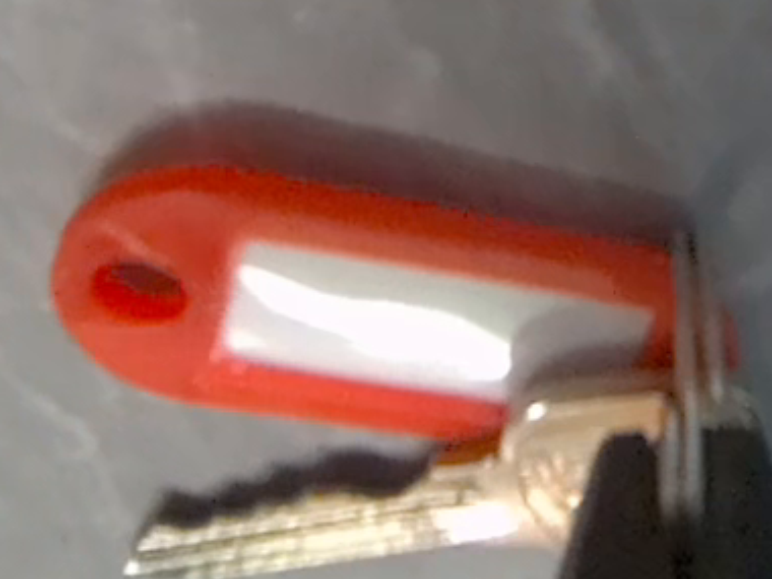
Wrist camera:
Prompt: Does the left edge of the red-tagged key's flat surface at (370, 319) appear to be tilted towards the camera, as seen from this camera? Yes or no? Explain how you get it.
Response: Normal (right, down, forward): [-0.11, 0.71, -0.69]
Result: no

